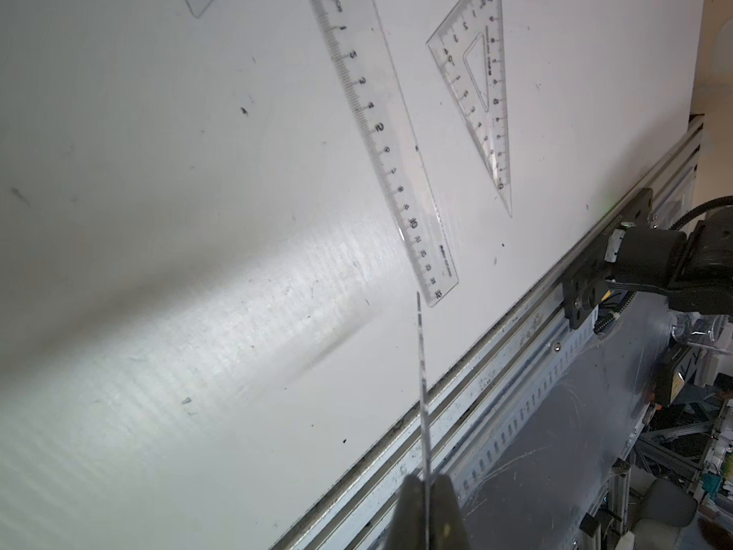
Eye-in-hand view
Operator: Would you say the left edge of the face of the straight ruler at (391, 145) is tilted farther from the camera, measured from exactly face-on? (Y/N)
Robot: N
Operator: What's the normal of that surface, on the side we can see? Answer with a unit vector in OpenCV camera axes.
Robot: [0.51, 0.21, -0.84]
